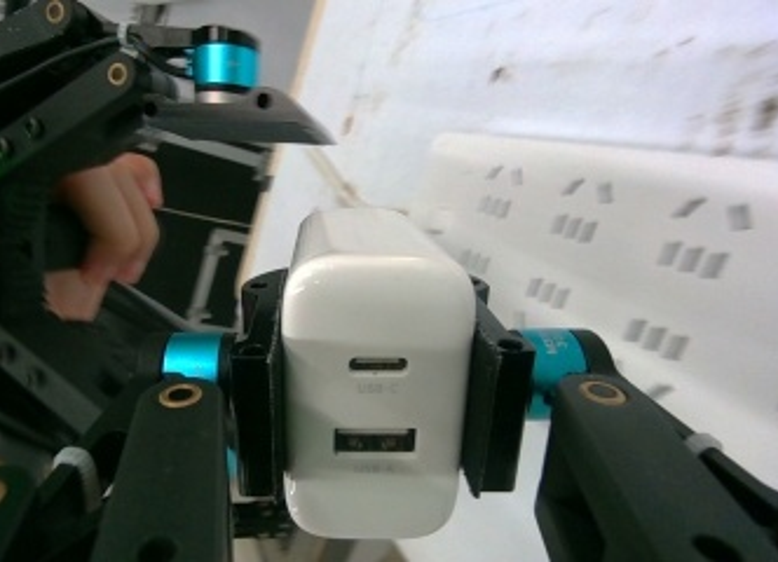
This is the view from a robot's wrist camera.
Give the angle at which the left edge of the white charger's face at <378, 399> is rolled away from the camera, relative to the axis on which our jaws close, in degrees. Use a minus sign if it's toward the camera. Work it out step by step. Normal (right, down, forward): (0.14, 0.26, -0.95)
Line between the fingertips: (0.99, 0.01, 0.17)
Result: 1
